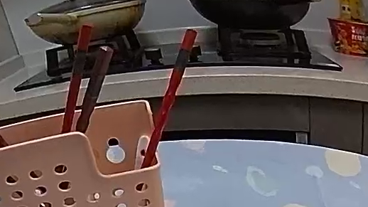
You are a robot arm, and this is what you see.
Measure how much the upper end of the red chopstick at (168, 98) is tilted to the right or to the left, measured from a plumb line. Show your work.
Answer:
Ends: upper (192, 29); lower (144, 168)
Axis, lower to upper (right, down, forward): (0.34, -0.94, 0.08)
Up: (-0.10, -0.96, -0.25)
Result: right by 28 degrees
